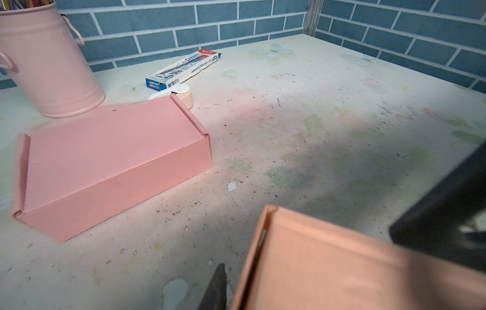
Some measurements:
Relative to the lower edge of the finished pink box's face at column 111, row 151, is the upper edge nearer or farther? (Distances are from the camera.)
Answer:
Farther.
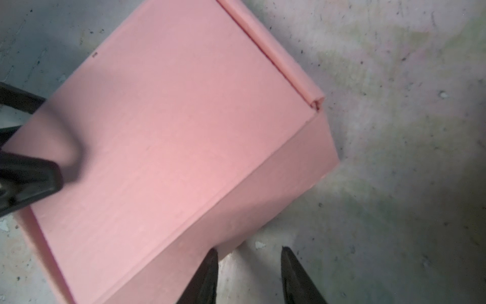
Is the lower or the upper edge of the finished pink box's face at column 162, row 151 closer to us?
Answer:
The lower edge.
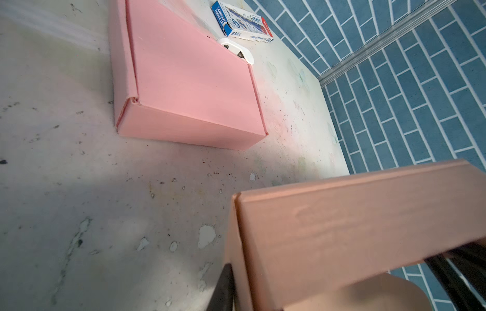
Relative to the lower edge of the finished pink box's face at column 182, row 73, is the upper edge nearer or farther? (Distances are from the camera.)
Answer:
Farther.
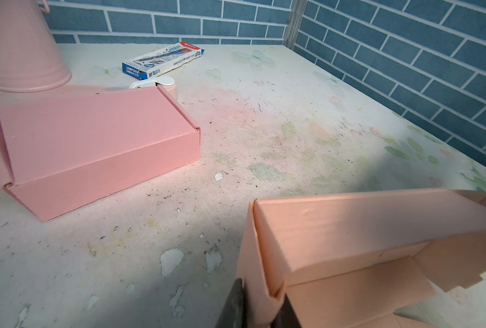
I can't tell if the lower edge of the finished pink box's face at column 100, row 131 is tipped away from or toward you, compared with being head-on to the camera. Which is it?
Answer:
Toward.
